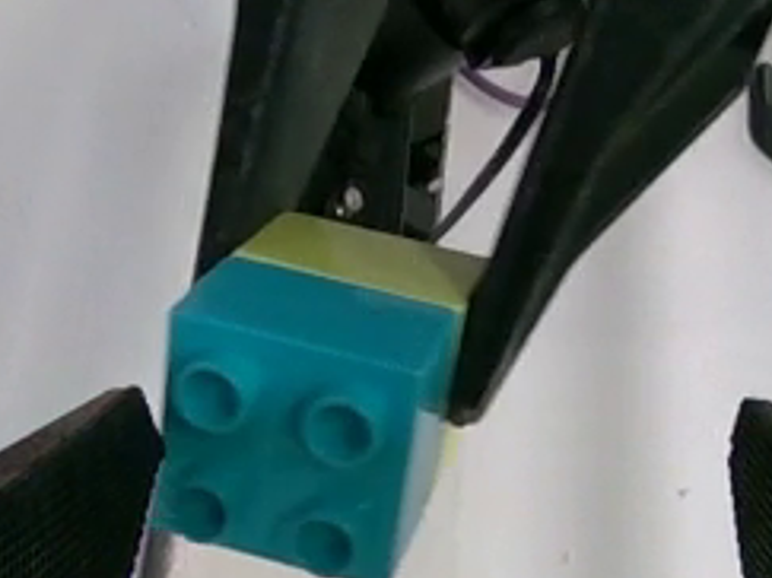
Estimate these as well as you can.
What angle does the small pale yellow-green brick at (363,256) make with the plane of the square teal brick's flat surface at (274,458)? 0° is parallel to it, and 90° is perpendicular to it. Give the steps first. Ends: right (478,283); left (247,229)
Axis, left to right (right, down, forward): (0.96, 0.23, -0.14)
Other normal: (-0.16, 0.24, -0.96)
Result: 2°.
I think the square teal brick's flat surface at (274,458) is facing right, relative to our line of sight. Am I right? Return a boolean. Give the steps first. Normal (right, down, forward): (-0.16, 0.24, -0.96)
Result: False
